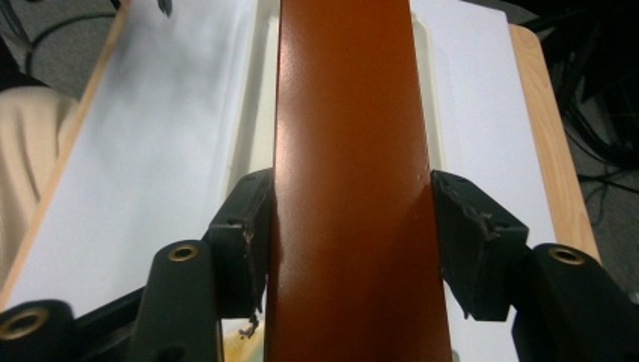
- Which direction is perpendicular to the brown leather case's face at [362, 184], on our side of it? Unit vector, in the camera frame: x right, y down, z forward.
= [0.01, -0.29, -0.96]
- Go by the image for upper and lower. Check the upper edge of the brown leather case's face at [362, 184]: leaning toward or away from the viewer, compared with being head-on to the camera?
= away from the viewer
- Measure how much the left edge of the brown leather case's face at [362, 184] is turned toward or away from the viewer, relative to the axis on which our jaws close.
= 0°
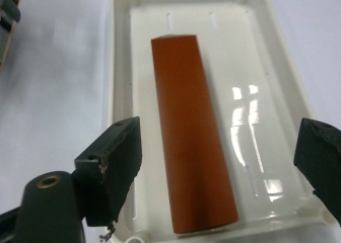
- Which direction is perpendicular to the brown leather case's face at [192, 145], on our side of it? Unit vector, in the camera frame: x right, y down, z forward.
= [-0.07, -0.41, -0.91]
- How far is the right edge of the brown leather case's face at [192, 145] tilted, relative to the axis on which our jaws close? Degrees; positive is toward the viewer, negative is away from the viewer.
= -2
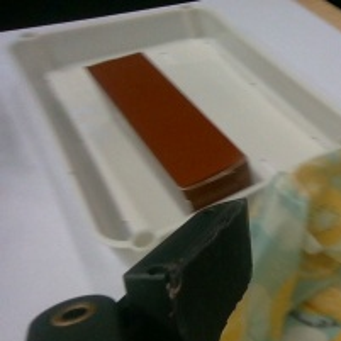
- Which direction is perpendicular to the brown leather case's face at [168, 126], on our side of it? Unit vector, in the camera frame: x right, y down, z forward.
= [-0.29, -0.70, -0.65]
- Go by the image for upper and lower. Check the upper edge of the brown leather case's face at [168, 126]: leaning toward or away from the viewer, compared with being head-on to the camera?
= away from the viewer
